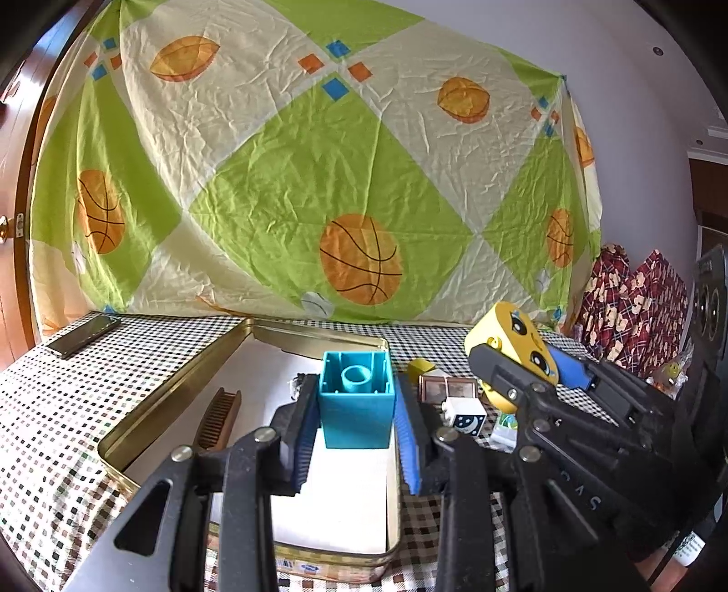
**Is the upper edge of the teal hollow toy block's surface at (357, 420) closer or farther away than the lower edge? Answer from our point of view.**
Closer

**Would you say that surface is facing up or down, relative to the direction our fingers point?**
Down

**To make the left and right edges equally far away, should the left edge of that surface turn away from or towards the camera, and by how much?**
Turn it away from the camera by 1°

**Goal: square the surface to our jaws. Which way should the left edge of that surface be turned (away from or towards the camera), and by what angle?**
0°

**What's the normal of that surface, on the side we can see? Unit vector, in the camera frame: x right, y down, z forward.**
(0.03, 0.40, -0.91)

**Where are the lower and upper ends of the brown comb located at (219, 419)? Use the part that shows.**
(206, 451) and (232, 387)

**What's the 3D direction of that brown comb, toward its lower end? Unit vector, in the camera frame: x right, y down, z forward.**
(0.18, 0.23, -0.96)

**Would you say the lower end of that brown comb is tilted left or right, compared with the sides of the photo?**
Left

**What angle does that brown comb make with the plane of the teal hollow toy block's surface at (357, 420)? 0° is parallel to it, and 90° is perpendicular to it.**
76°

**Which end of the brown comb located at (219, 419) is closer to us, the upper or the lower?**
The lower end

